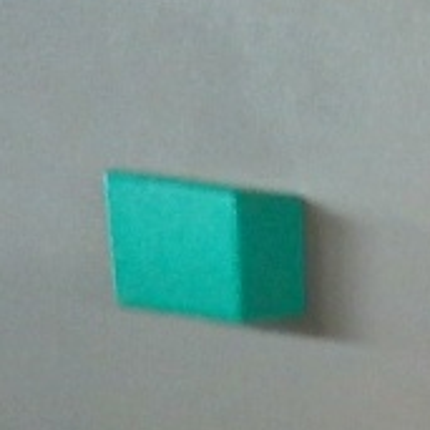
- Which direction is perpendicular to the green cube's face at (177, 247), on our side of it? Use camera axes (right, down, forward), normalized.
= (-0.51, 0.00, -0.86)
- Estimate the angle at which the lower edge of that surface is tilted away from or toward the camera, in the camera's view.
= away by 2 degrees
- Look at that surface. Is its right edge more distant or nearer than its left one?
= nearer
